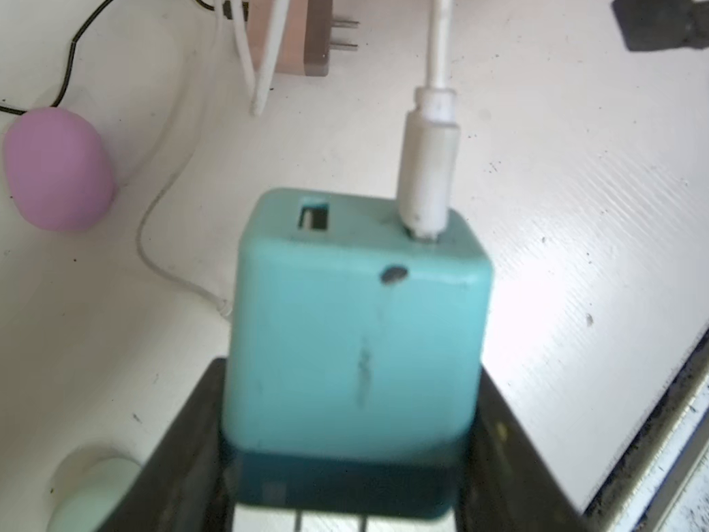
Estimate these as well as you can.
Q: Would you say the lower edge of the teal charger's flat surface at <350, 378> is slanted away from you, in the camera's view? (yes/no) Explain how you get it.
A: Normal (right, down, forward): (0.05, 0.38, -0.92)
Result: Yes.
